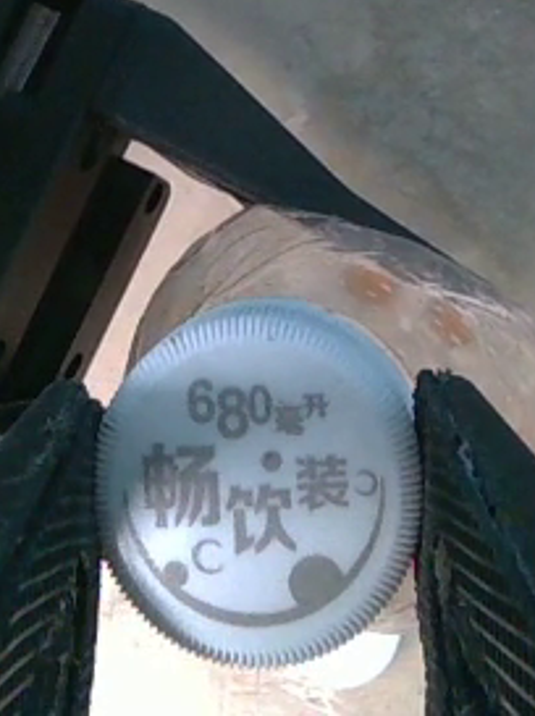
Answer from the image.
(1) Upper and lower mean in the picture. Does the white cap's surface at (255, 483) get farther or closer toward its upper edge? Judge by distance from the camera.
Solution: closer
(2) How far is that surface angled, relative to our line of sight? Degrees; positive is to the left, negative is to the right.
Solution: 2
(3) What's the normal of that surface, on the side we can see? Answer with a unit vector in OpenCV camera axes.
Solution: [-0.02, 0.10, -1.00]
